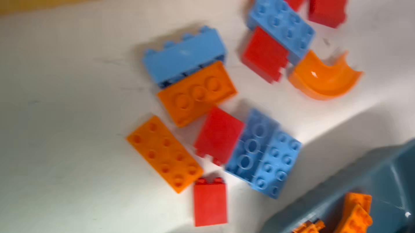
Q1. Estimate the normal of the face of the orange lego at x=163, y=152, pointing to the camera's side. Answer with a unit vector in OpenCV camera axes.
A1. (0.01, -0.16, -0.99)

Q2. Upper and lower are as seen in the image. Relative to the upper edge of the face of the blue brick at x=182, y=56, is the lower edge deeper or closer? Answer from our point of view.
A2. Closer.

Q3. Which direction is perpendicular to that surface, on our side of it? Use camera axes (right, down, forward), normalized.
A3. (0.01, -0.12, -0.99)

